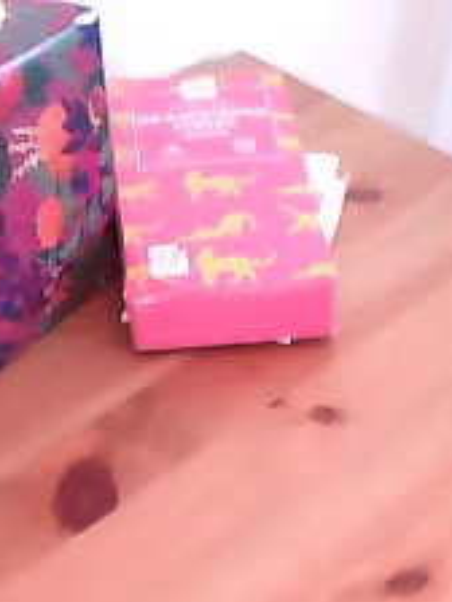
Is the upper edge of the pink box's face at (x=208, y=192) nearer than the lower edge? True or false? false
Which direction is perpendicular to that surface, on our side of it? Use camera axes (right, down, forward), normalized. (-0.03, -0.80, -0.60)
